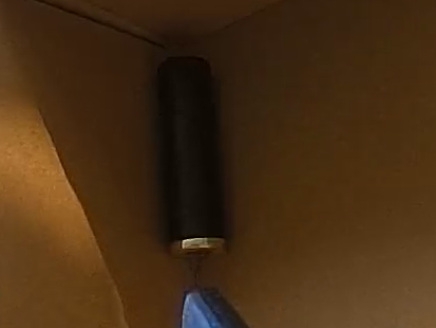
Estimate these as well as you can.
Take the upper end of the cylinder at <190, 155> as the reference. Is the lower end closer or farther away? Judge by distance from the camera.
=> closer
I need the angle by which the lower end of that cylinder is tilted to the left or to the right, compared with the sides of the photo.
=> 5° right
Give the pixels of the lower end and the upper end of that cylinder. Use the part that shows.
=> <198, 253> and <181, 56>
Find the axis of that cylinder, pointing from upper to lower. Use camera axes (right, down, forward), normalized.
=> (0.09, 0.93, -0.34)
